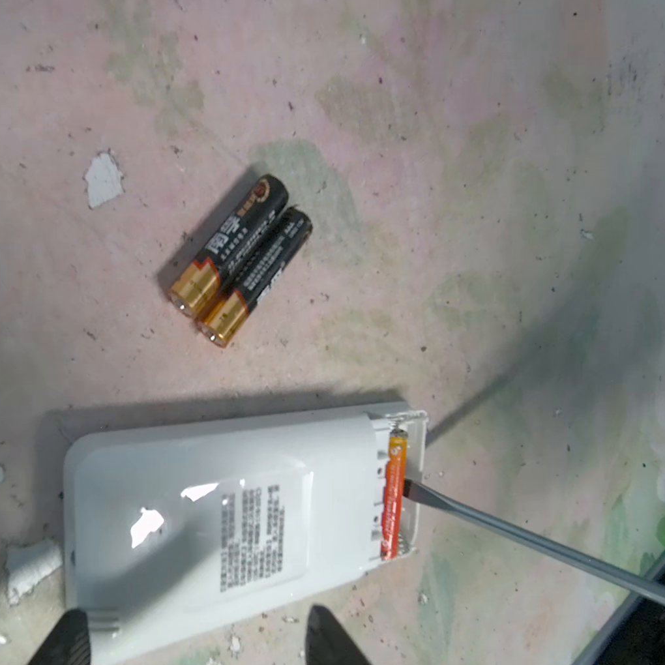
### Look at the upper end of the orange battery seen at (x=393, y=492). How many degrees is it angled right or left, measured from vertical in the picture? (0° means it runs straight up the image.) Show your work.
Ends: upper (x=399, y=426); lower (x=387, y=561)
Result: Right by 5 degrees

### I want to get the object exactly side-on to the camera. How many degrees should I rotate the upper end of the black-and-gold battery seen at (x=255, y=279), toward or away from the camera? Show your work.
Ends: upper (x=304, y=213); lower (x=210, y=340)
Axis, lower to upper (right, down, forward): [0.53, -0.75, 0.39]
Result: Turn it toward the camera by 23 degrees

